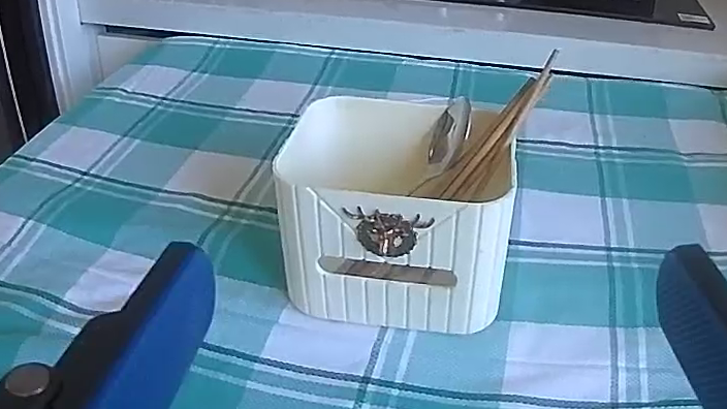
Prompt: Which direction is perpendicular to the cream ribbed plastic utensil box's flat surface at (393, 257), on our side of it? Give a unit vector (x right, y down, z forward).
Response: x=-0.19, y=0.61, z=-0.77

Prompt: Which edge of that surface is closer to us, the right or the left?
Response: The right edge

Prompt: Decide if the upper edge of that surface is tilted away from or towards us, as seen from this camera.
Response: Towards us

